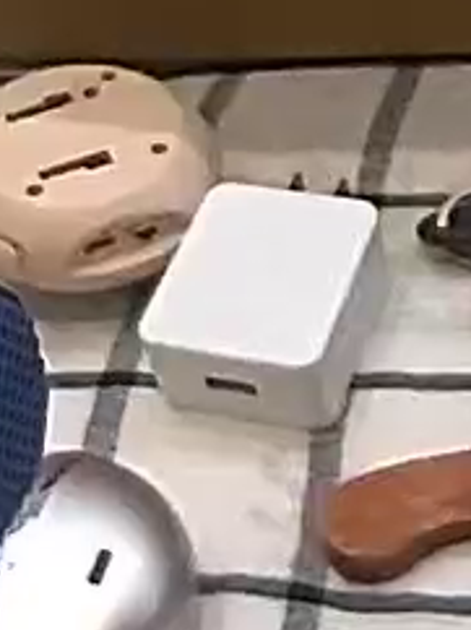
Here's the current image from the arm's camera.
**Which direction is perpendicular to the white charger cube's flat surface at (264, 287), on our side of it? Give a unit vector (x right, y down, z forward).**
(-0.18, -0.66, -0.73)

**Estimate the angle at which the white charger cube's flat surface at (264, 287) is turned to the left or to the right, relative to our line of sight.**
To the left by 13 deg.

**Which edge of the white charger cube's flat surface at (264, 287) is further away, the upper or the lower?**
The upper edge.

